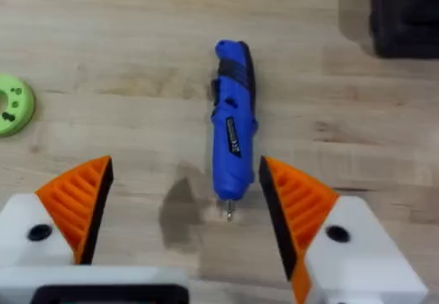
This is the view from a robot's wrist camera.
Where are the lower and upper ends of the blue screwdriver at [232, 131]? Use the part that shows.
[228, 220] and [237, 39]
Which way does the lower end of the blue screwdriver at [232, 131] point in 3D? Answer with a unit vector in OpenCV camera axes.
[-0.06, 0.97, -0.23]
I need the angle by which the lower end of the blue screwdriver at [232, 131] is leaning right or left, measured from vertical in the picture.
left by 3 degrees
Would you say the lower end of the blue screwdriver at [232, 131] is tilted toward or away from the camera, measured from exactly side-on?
toward
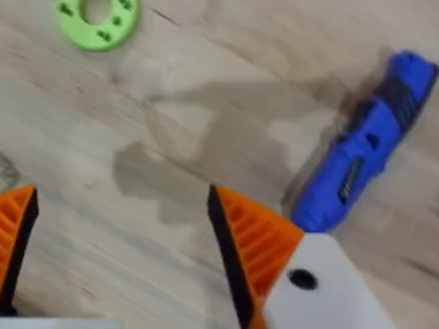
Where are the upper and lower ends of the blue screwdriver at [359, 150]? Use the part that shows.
[429, 57] and [302, 228]
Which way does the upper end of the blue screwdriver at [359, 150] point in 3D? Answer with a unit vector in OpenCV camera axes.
[0.54, -0.84, -0.03]
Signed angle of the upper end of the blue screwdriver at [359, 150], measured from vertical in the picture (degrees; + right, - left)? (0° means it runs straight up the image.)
37
